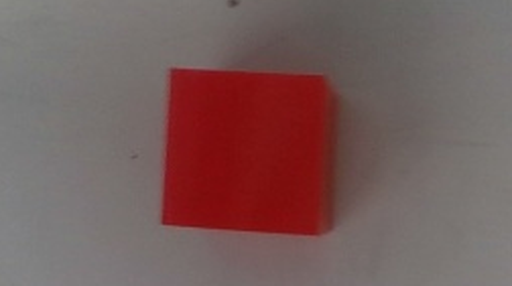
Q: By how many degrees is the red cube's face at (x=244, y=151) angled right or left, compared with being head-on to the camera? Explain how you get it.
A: Normal (right, down, forward): x=-0.15, y=-0.05, z=-0.99
Result: 9 degrees left
